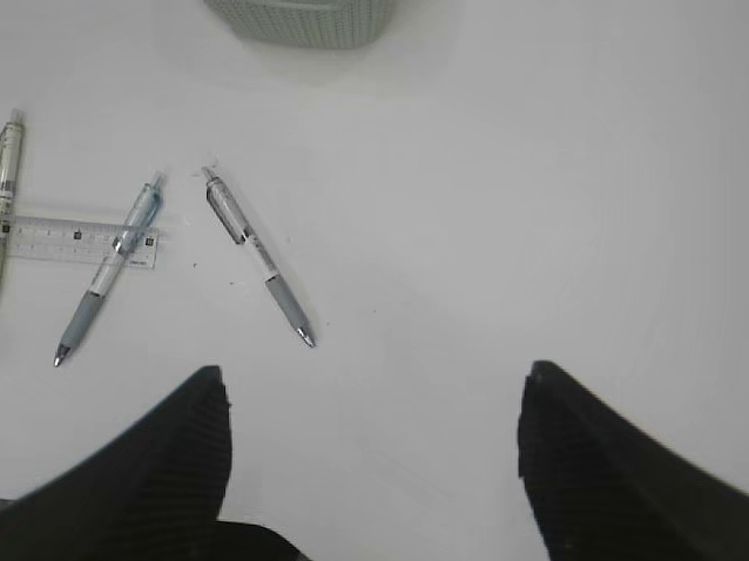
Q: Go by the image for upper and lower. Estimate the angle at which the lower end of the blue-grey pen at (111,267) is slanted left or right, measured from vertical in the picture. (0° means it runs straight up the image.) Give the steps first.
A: Ends: lower (55,366); upper (163,174)
Result: 29° left
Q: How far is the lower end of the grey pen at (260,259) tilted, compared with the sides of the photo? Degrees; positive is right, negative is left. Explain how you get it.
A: Ends: lower (316,345); upper (201,168)
Result: 33
